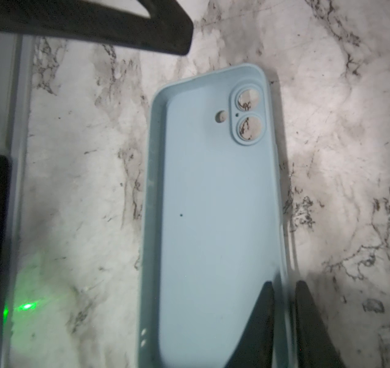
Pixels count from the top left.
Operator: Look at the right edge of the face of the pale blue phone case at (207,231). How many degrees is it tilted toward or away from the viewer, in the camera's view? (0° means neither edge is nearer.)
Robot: 30 degrees toward.
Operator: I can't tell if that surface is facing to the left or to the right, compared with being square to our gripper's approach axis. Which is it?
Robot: Left.
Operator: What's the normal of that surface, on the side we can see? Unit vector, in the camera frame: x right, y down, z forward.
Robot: (-0.54, -0.19, -0.82)
